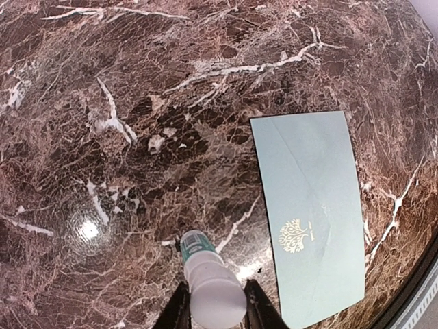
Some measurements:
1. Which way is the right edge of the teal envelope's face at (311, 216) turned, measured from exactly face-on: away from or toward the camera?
Away from the camera.
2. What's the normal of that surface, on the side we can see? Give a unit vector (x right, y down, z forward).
[0.19, -0.08, -0.98]
